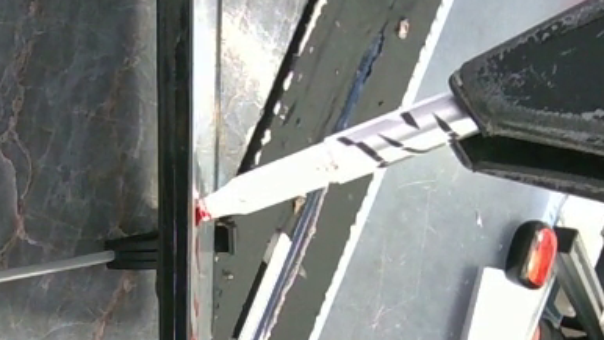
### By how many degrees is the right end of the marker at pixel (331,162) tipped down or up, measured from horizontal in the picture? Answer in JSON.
{"direction": "up", "degrees": 21}

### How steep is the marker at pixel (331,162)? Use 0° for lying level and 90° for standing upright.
49°

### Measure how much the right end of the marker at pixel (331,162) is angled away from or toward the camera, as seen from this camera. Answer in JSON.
{"direction": "toward", "degrees": 1}

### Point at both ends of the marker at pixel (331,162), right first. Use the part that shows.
(472,108) and (203,211)

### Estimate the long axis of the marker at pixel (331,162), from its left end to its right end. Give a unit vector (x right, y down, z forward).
[0.94, -0.34, -0.06]

